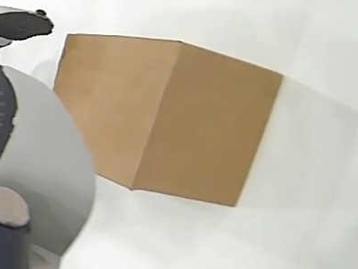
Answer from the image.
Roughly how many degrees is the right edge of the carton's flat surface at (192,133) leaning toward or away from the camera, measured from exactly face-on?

away from the camera by 49 deg

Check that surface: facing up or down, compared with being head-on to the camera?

down

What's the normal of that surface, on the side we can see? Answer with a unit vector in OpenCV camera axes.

(0.72, 0.26, -0.65)

